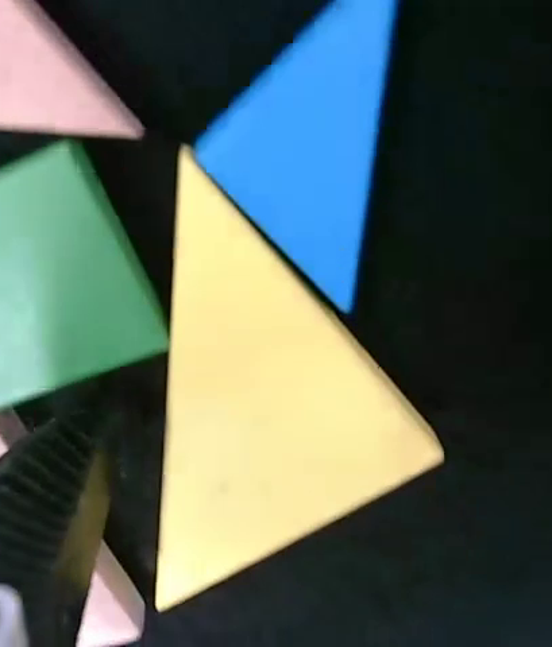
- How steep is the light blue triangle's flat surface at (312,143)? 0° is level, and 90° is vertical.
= 4 degrees
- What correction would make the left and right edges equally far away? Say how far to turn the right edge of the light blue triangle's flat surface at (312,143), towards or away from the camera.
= turn it towards the camera by 6 degrees
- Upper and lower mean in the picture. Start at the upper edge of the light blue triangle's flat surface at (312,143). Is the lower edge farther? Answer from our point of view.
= yes
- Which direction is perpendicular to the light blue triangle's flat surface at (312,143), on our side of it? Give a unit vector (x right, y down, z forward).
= (0.05, 0.53, -0.85)
